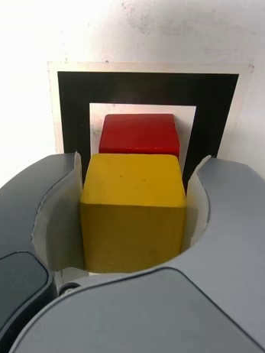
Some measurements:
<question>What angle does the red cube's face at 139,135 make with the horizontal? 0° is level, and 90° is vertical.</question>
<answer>88°</answer>
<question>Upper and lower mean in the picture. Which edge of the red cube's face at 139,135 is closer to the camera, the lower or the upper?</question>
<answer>The lower edge</answer>
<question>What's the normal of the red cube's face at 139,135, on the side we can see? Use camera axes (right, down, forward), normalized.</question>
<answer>(0.04, -0.83, -0.55)</answer>
